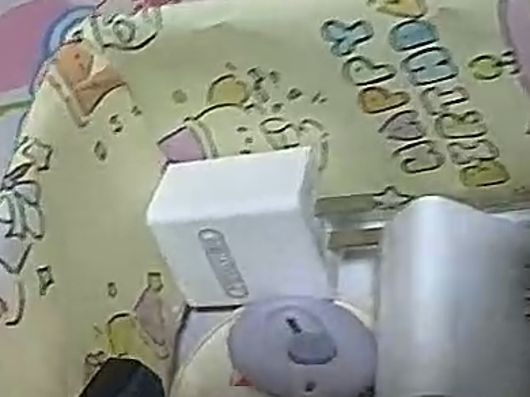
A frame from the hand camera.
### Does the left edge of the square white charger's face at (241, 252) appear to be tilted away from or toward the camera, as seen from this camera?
Away.

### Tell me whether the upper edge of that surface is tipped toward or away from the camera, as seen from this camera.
Toward.

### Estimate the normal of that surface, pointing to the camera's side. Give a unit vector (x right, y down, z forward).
x=-0.19, y=0.62, z=-0.76

